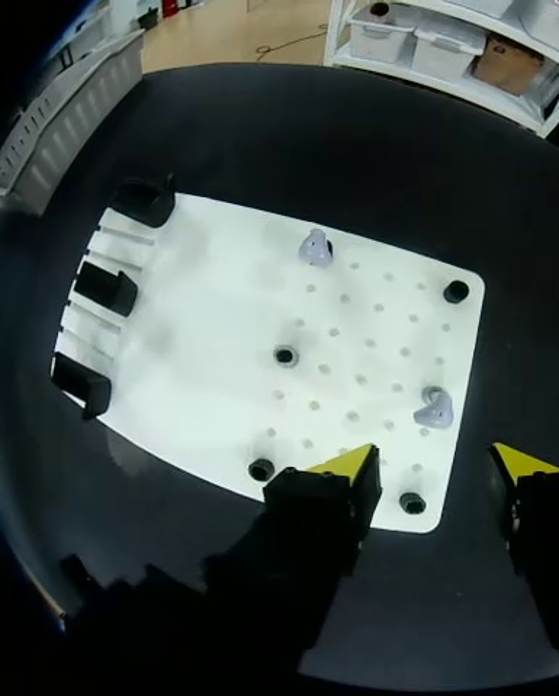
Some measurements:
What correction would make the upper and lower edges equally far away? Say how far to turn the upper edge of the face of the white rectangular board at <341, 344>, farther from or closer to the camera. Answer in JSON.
{"turn": "closer", "degrees": 10}
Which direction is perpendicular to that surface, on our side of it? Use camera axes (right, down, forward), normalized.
x=-0.19, y=-0.15, z=-0.97
